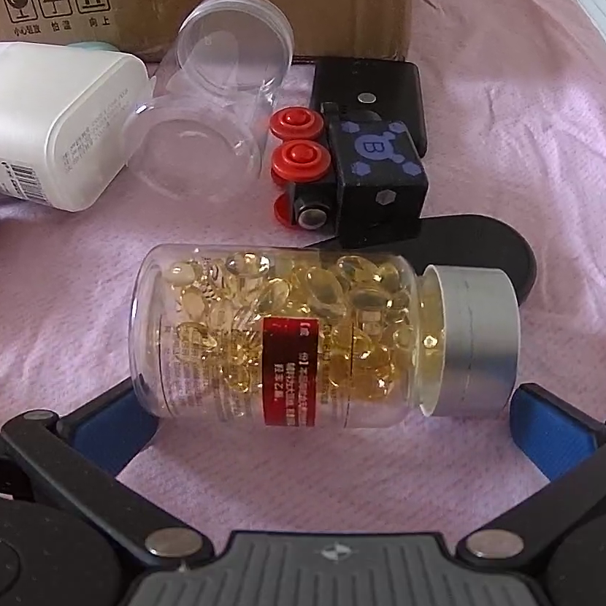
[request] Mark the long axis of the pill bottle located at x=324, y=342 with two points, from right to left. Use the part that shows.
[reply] x=519, y=349 and x=130, y=327
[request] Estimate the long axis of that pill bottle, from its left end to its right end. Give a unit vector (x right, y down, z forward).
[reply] x=1.00, y=0.07, z=0.04
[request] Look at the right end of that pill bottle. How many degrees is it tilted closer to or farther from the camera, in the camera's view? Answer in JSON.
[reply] {"direction": "farther", "degrees": 6}
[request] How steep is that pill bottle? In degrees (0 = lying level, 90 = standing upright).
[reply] 6°
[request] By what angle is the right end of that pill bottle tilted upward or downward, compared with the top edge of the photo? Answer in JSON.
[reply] {"direction": "down", "degrees": 3}
